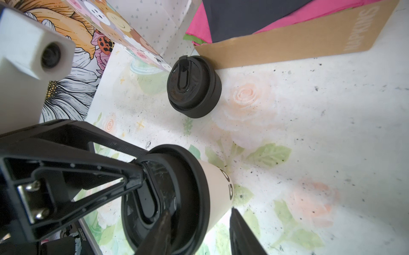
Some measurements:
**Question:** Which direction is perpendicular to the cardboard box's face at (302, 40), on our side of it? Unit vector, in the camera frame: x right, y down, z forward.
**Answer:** (-0.22, 0.96, -0.18)

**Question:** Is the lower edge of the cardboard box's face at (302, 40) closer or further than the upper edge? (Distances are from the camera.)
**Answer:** Further

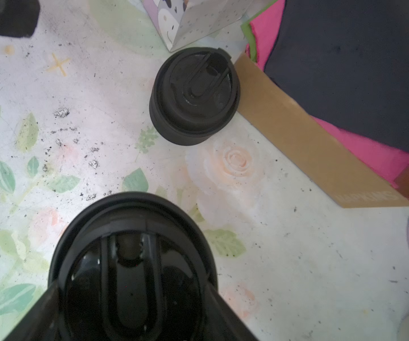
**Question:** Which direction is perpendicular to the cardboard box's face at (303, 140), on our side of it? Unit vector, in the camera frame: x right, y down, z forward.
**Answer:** (-0.58, 0.71, -0.39)

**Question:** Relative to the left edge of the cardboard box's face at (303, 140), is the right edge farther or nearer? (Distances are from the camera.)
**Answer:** Nearer

